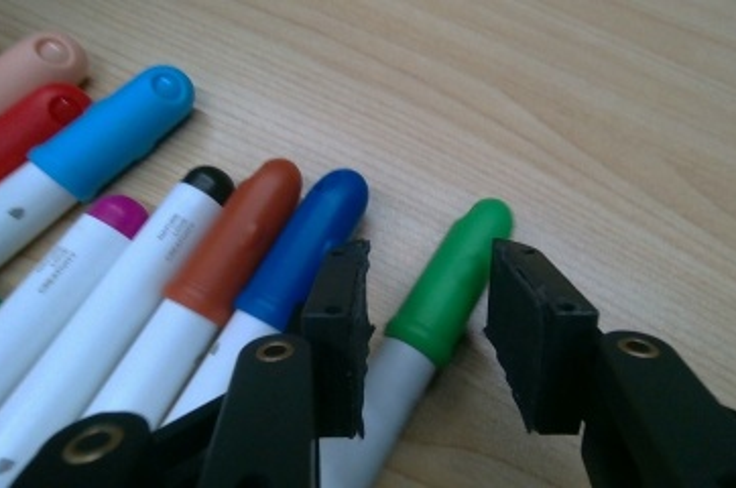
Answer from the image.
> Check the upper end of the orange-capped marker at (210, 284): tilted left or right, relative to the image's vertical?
Right.
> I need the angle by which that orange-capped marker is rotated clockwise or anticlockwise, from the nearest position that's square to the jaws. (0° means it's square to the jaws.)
31° clockwise.
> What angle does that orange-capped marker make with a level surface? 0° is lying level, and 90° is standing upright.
2°.
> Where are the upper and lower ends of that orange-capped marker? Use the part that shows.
(289, 162) and (116, 429)
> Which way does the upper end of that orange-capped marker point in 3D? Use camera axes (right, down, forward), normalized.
(0.44, -0.84, 0.31)
